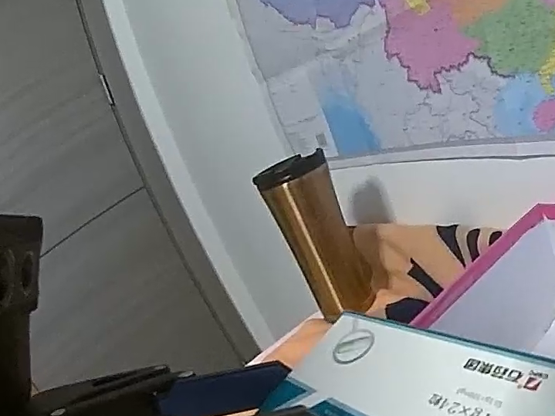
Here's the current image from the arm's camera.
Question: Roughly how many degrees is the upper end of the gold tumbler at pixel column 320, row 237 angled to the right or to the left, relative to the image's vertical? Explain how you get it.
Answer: Ends: upper column 284, row 159; lower column 357, row 314
Result: 26° left

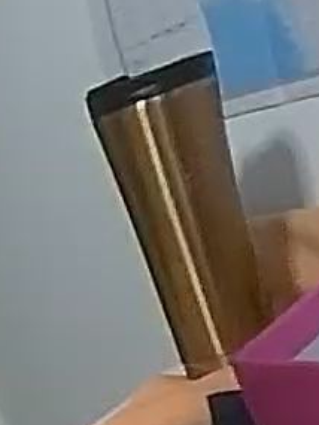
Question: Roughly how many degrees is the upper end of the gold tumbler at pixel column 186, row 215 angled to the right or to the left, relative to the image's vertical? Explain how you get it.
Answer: Ends: upper column 148, row 67; lower column 233, row 363
Result: 16° left

